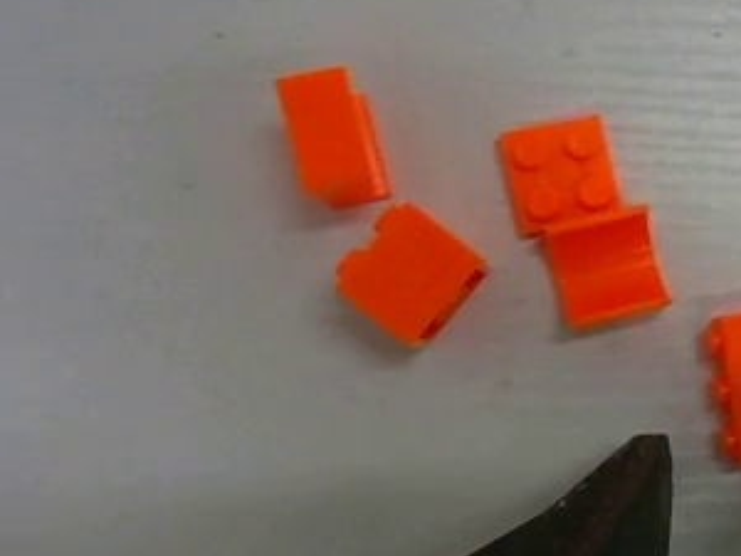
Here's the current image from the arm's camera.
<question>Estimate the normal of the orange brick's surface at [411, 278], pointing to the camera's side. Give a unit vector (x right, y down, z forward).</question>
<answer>x=-0.19, y=-0.08, z=-0.98</answer>
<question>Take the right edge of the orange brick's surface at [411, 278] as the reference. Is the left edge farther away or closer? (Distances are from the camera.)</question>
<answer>Farther away.</answer>
